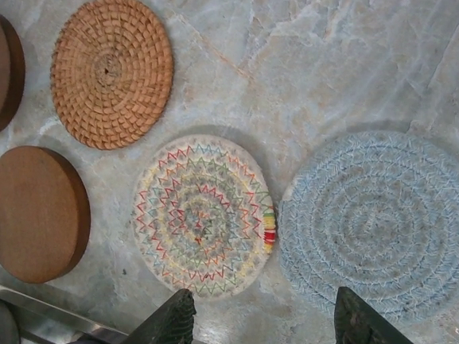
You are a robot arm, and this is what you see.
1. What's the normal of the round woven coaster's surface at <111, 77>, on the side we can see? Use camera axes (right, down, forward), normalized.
[-0.40, -0.01, -0.92]
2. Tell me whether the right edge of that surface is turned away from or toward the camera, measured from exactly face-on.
toward
